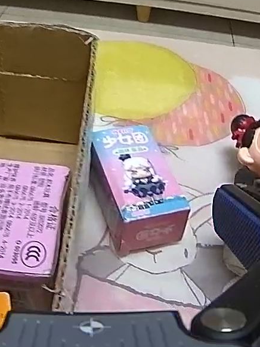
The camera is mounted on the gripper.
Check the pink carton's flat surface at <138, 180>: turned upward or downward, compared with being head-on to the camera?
Upward
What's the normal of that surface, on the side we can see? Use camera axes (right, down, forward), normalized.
x=0.05, y=-0.65, z=-0.75
